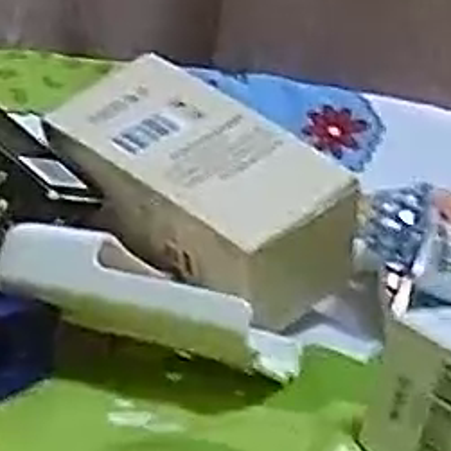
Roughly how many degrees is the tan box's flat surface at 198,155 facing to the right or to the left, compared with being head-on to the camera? 3 degrees to the left
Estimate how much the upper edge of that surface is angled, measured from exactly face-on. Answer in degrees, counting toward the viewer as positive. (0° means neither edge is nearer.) -47
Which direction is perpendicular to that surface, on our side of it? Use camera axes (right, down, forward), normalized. x=-0.02, y=-0.68, z=-0.73
